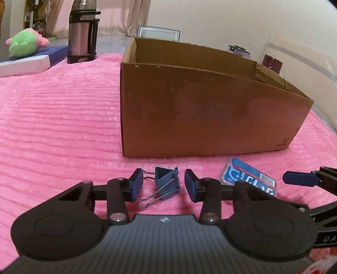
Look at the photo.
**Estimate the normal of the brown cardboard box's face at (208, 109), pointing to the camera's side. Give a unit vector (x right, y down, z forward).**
x=0.16, y=0.67, z=-0.72

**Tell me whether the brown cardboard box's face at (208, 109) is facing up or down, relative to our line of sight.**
Down

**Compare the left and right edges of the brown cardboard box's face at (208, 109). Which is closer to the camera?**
Left

